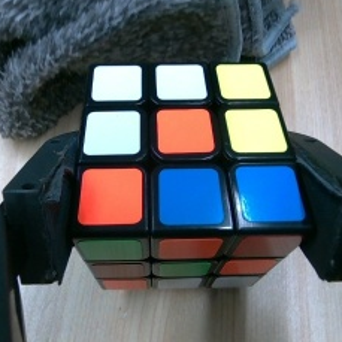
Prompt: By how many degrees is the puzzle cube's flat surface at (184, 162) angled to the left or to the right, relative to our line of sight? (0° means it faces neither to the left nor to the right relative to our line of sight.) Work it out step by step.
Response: Normal (right, down, forward): (0.02, -0.40, -0.92)
Result: right by 3 degrees

